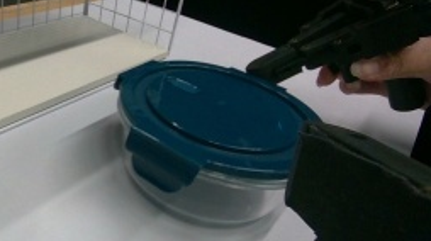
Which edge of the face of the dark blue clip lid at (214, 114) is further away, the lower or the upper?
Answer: the upper edge
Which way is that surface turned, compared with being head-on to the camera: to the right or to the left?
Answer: to the right
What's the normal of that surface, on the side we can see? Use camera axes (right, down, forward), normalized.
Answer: [0.31, -0.80, -0.52]
